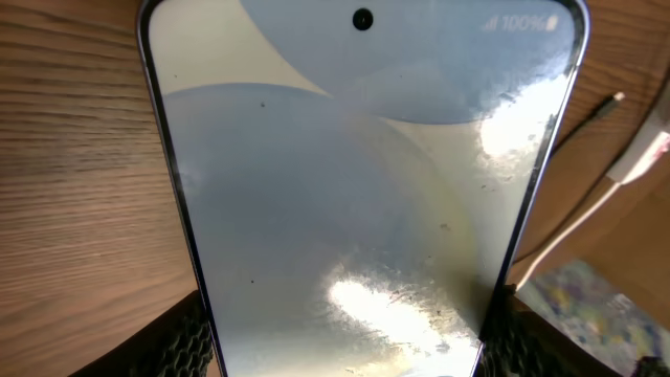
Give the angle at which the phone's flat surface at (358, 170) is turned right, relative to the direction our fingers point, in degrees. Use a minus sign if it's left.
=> -1
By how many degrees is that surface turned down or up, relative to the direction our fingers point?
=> 1 degree down.
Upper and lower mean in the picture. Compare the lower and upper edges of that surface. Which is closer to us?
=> Upper.
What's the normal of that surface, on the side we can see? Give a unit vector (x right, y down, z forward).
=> x=-0.03, y=0.46, z=-0.89
